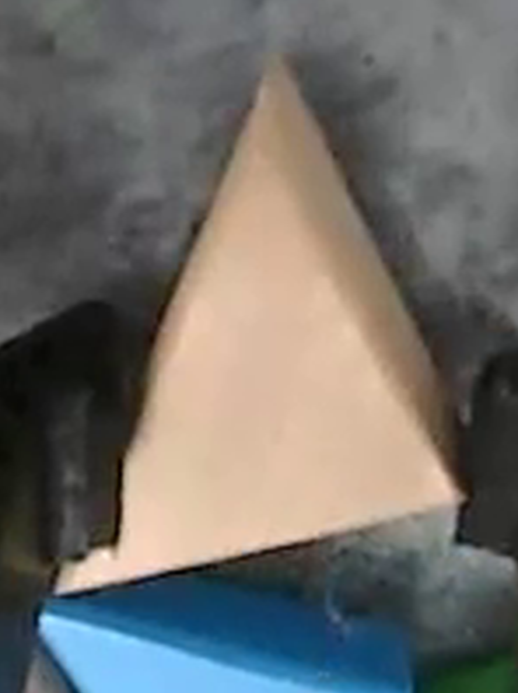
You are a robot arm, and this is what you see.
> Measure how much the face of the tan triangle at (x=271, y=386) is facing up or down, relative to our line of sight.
down by 37°
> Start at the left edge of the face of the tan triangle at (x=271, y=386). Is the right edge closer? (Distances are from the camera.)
yes
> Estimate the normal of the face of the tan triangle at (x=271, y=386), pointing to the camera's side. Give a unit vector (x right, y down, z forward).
x=-0.17, y=0.57, z=-0.80
